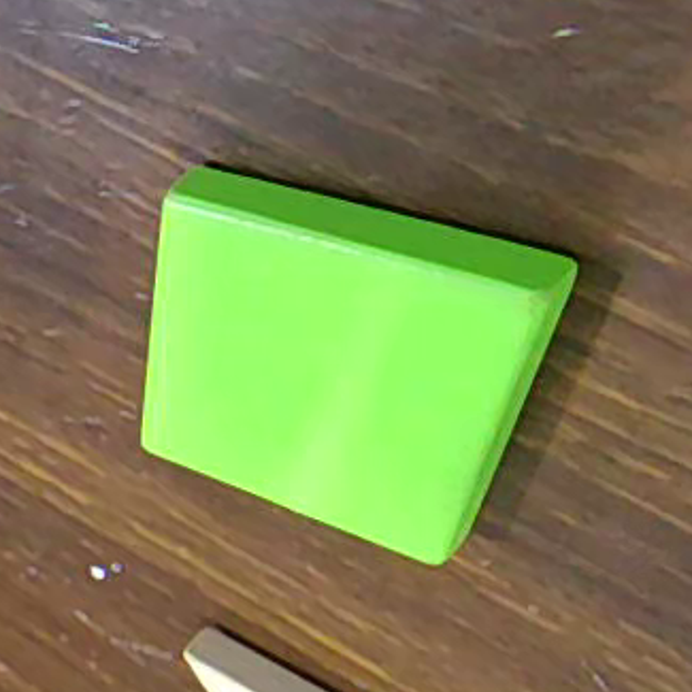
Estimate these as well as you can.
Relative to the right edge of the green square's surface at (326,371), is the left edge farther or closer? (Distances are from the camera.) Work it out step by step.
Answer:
Normal (right, down, forward): (-0.43, 0.54, -0.72)
Result: farther
